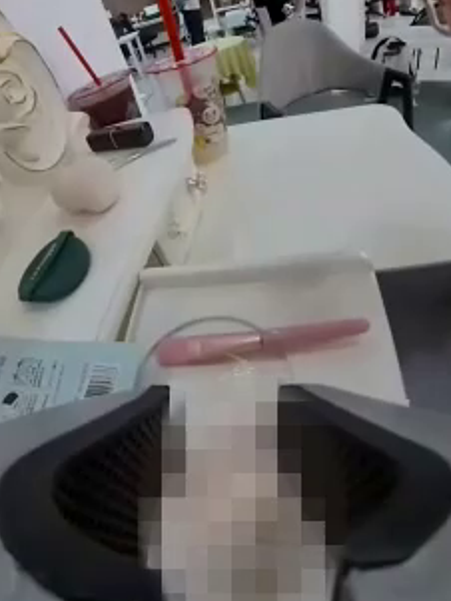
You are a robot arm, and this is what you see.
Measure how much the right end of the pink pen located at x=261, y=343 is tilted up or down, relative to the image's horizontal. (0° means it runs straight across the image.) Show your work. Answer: Ends: right x=369, y=326; left x=154, y=354
Result: Up by 7 degrees
